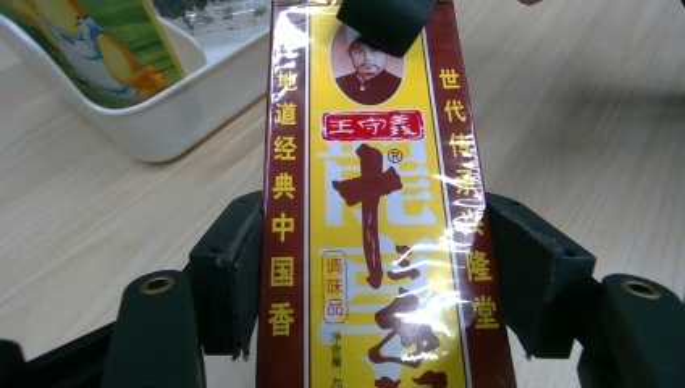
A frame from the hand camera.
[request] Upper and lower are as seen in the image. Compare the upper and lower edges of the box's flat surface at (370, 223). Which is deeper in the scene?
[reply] upper
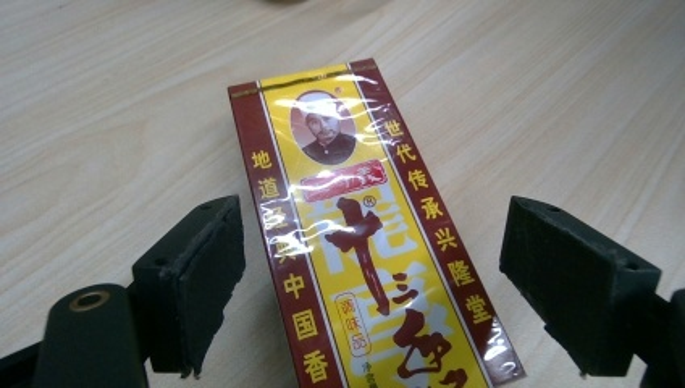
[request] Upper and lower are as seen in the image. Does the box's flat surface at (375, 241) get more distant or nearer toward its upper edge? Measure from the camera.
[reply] more distant
